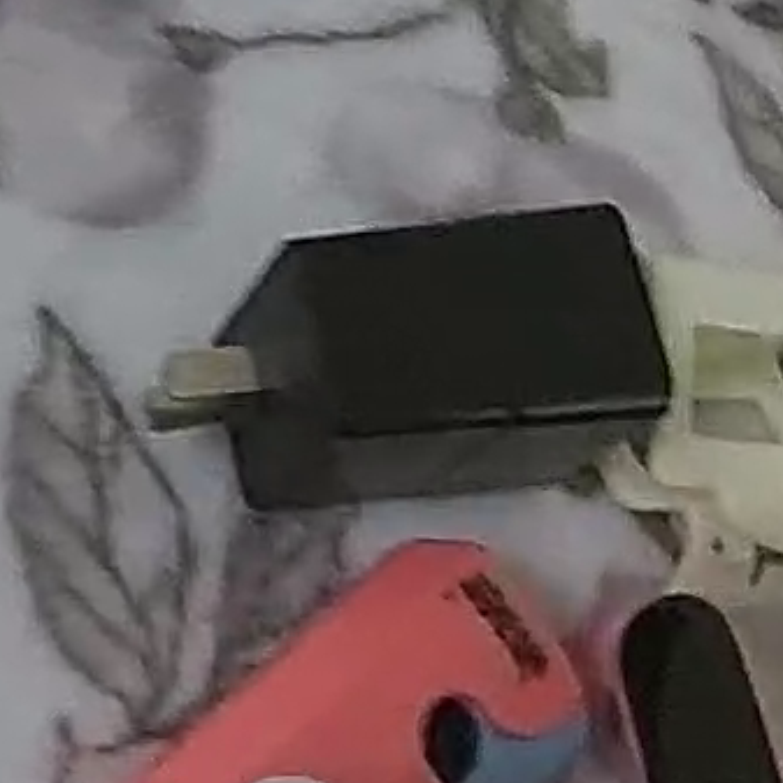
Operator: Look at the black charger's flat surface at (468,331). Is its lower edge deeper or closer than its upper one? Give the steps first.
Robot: Normal (right, down, forward): [0.36, -0.32, -0.88]
Result: closer
